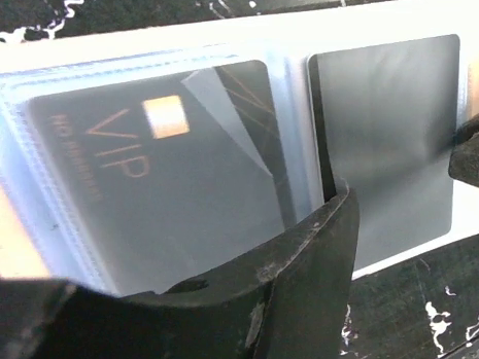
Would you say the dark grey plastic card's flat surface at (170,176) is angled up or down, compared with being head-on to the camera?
Down
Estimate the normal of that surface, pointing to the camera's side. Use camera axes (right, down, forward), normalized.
[0.10, 0.46, -0.88]
